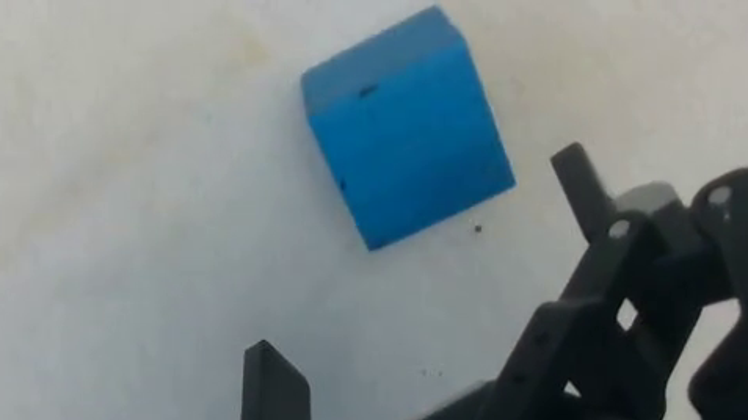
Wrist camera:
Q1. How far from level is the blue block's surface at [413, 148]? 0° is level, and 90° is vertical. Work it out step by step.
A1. Normal (right, down, forward): (0.05, 0.46, -0.89)
Up: (0.09, 0.37, -0.92)
Result: 6°.

